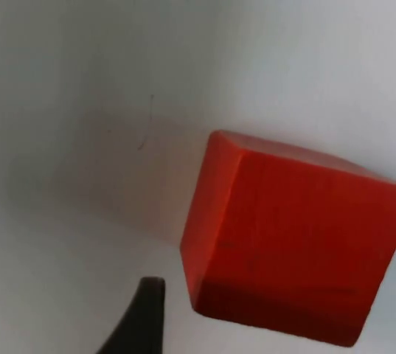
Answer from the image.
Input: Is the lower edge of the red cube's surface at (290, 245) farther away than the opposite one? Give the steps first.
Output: Normal (right, down, forward): [0.04, 0.20, -0.98]
Result: yes
